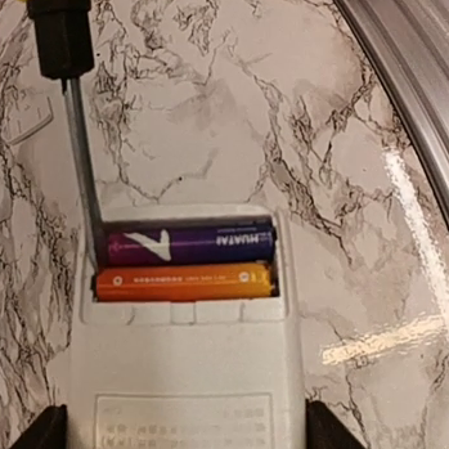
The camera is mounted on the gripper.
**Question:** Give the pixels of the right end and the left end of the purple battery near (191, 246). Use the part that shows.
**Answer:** (275, 242) and (107, 250)

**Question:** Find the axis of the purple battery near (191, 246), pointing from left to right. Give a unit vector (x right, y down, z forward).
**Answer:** x=1.00, y=-0.05, z=0.02

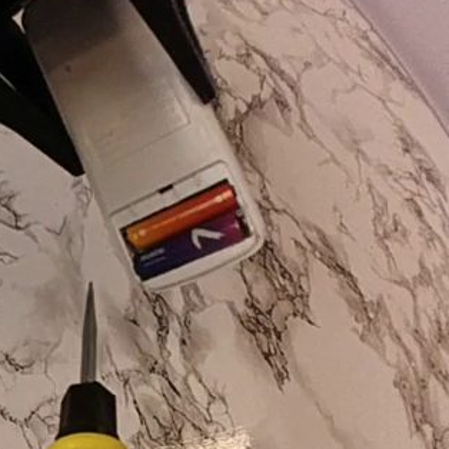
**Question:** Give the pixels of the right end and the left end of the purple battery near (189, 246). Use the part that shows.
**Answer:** (243, 221) and (134, 270)

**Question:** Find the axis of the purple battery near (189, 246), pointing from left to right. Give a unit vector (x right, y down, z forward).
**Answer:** x=0.90, y=-0.41, z=-0.17

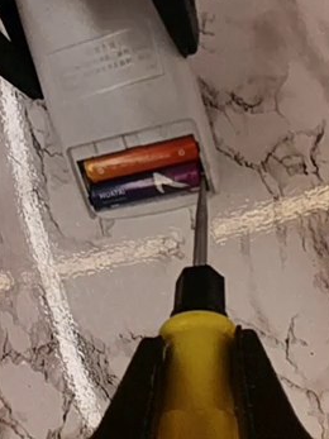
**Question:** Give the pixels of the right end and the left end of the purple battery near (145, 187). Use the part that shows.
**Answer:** (200, 174) and (89, 198)

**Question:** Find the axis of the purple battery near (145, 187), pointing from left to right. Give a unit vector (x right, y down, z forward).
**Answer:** x=0.96, y=-0.19, z=-0.21

